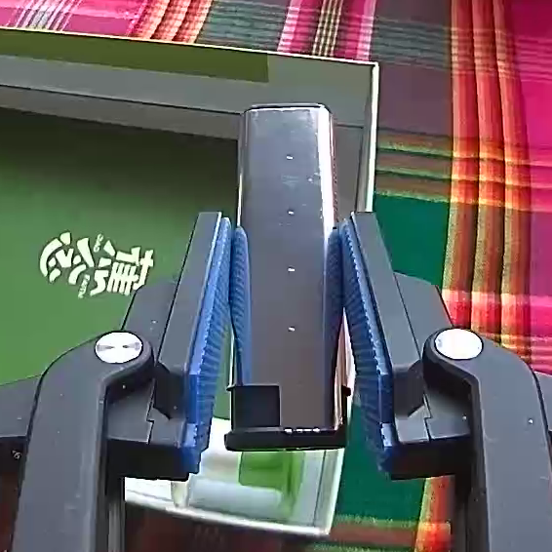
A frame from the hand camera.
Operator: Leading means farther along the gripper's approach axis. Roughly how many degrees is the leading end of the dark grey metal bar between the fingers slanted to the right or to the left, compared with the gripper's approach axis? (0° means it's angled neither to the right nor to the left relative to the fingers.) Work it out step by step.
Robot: Ends: upper [288, 105]; lower [295, 450]
Axis, lower to upper (right, down, forward): [-0.01, -0.93, 0.38]
Fingers: [0.00, -0.55, 0.83]
Result: 1 deg left.
